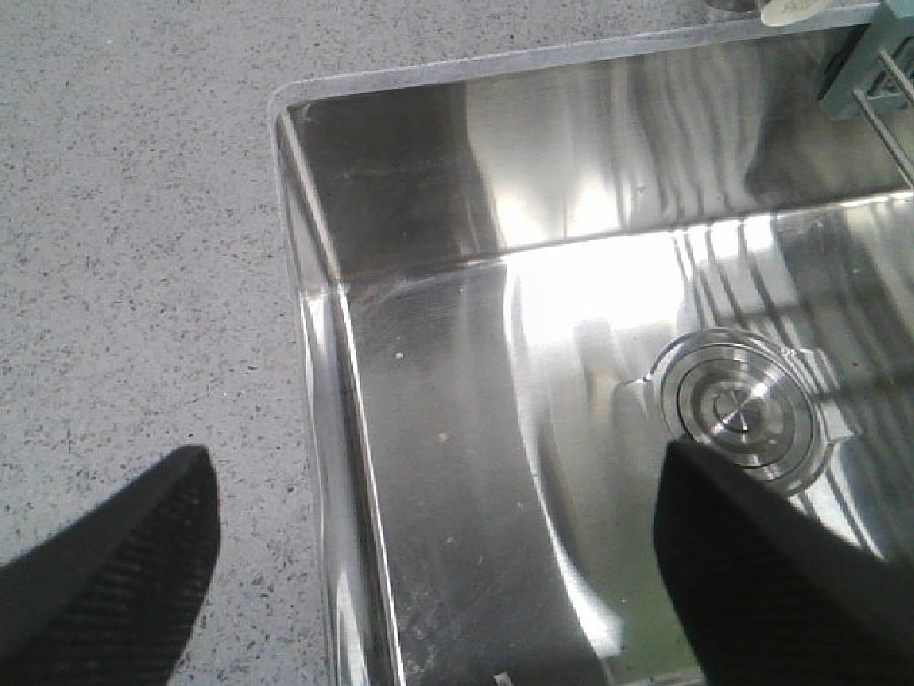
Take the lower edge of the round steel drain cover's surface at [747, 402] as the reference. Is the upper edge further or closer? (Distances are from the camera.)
Further.
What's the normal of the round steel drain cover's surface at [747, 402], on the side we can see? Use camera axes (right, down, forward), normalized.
x=0.04, y=-0.43, z=-0.90
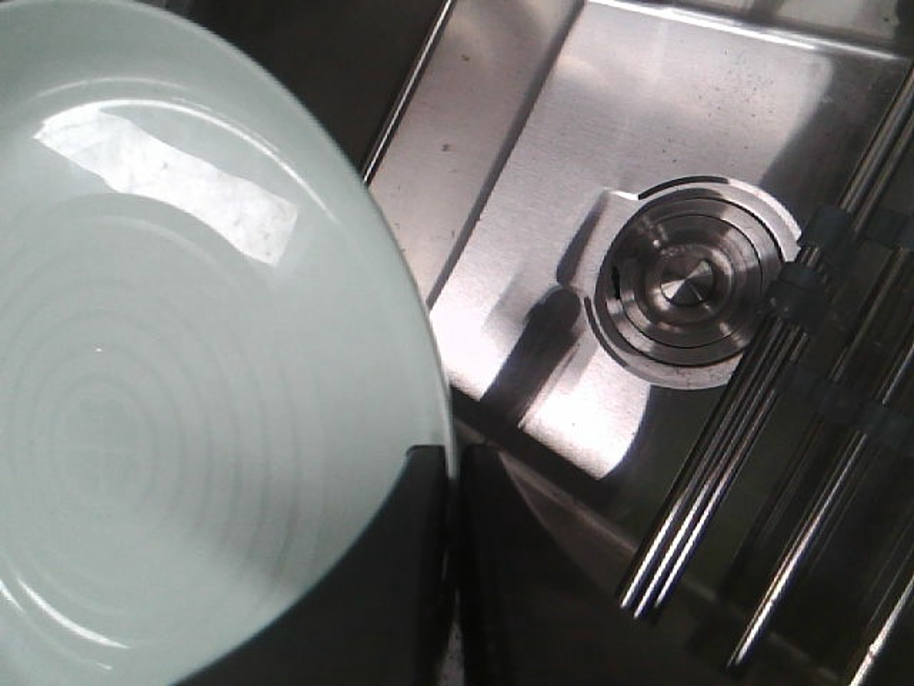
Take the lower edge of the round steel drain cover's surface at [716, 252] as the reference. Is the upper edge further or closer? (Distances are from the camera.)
Further.
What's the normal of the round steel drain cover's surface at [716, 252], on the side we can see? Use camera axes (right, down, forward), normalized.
x=-0.46, y=-0.11, z=-0.88
